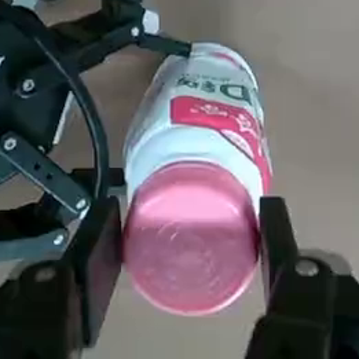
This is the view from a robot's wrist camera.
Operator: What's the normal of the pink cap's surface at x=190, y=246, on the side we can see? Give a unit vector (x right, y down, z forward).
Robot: [-0.06, 0.22, -0.97]
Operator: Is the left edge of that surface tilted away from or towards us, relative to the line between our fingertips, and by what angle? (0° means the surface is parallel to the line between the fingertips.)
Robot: 1° towards
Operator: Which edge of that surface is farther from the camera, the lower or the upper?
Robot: lower
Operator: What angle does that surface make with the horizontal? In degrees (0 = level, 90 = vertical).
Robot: 9°
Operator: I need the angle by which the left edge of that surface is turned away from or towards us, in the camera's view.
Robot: 2° away
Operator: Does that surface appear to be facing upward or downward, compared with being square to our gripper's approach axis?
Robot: up
